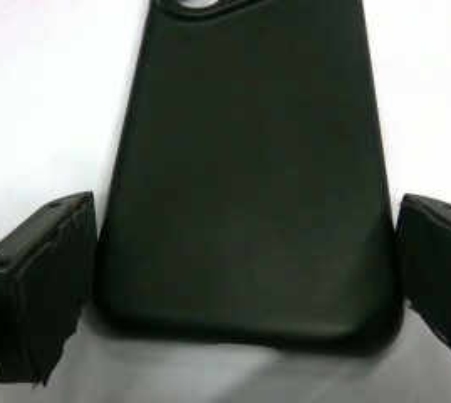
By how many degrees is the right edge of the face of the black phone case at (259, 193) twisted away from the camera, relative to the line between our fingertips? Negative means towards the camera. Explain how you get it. Normal (right, down, forward): [0.00, -0.39, -0.92]
Line between the fingertips: [1.00, 0.00, 0.04]
Result: -2
